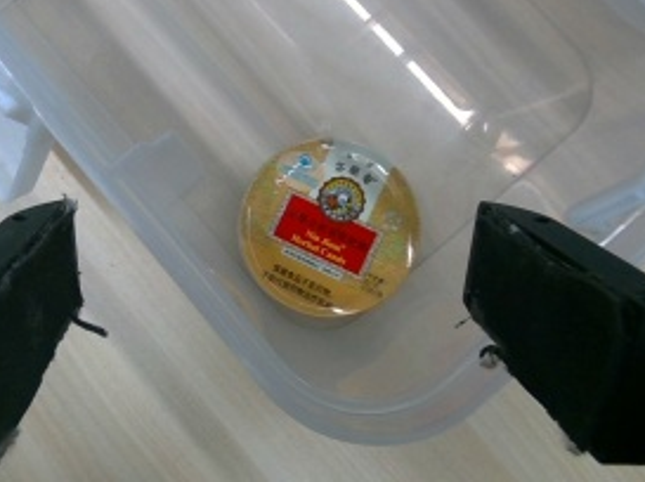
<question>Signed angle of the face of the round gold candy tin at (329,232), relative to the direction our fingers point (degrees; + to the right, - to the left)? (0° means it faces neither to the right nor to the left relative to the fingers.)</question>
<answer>-4</answer>
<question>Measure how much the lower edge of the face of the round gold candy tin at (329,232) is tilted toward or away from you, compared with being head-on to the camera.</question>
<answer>0 degrees</answer>
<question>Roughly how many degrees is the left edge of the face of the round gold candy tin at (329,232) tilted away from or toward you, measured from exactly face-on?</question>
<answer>toward me by 8 degrees</answer>
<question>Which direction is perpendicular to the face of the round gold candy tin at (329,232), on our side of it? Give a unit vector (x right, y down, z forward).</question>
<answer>(0.12, 0.02, -0.99)</answer>
